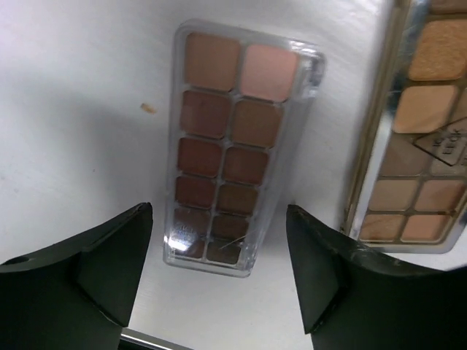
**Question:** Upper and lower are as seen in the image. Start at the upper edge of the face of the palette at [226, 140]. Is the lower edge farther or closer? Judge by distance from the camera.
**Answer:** farther

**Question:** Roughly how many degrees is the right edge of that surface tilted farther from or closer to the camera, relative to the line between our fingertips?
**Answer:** closer to the camera by 4 degrees

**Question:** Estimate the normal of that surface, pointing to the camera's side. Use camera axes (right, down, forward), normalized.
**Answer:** [-0.06, 0.58, -0.82]

